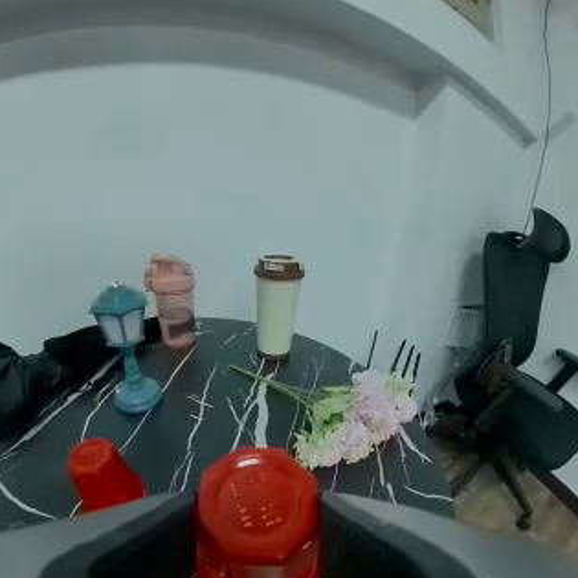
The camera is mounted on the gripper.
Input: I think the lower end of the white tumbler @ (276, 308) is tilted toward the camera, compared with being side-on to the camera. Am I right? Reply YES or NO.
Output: NO
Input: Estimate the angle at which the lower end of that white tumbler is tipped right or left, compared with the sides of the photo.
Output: left by 3 degrees
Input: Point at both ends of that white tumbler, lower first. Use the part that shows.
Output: (273, 360) and (279, 255)
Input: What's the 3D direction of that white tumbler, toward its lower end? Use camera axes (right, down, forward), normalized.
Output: (-0.07, 0.93, 0.37)
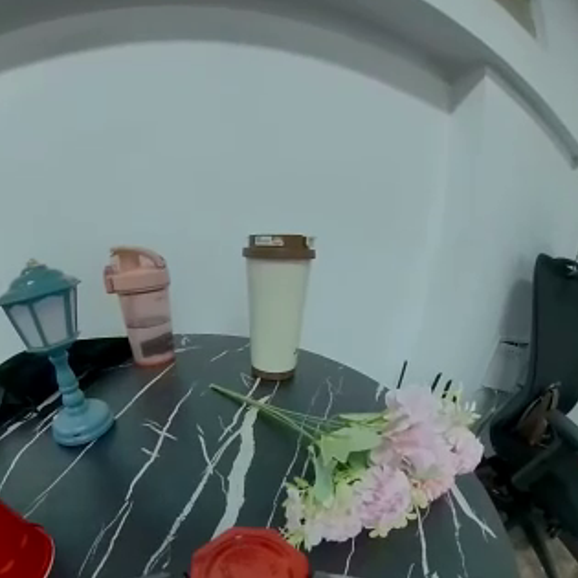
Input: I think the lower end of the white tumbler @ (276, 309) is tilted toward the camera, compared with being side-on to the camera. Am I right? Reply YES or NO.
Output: NO
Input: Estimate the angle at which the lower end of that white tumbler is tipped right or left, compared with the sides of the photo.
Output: left by 3 degrees
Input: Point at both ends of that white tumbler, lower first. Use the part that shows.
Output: (271, 379) and (280, 233)
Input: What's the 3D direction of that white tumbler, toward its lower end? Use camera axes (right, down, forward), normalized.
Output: (-0.07, 0.97, 0.24)
